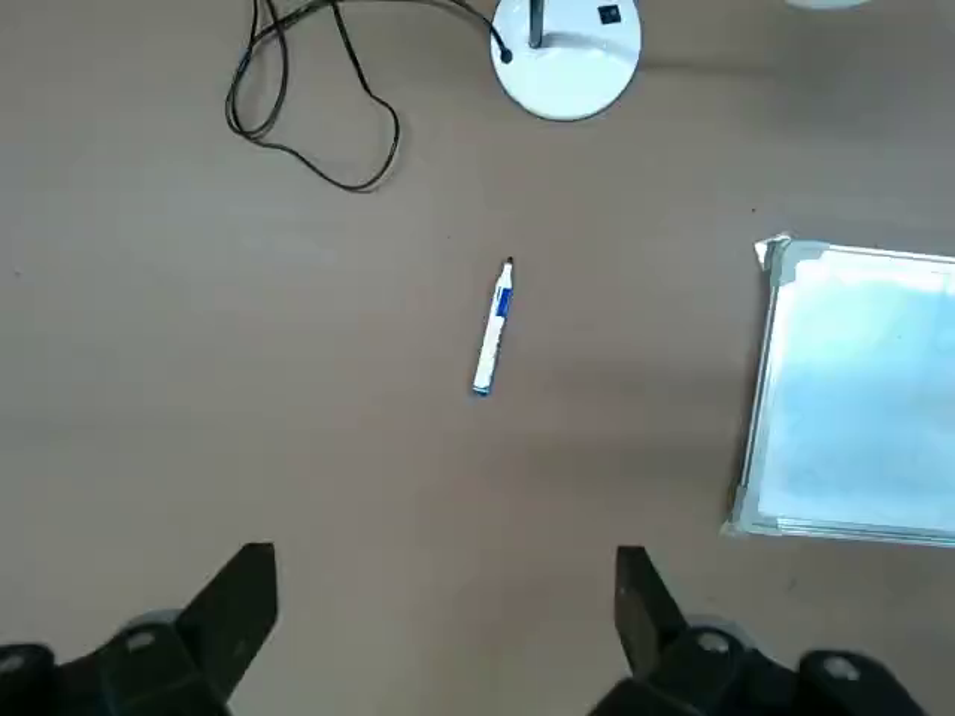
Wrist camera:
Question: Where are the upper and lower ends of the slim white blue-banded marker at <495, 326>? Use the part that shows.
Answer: <511, 257> and <479, 394>

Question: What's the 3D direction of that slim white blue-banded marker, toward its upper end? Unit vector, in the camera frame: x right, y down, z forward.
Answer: (0.22, -0.97, -0.09)

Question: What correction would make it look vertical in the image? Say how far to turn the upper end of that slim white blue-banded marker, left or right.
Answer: turn it 13° left

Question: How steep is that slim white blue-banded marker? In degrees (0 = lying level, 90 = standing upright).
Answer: 0°

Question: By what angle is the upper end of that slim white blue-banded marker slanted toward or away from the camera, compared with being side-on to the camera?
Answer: 2° toward

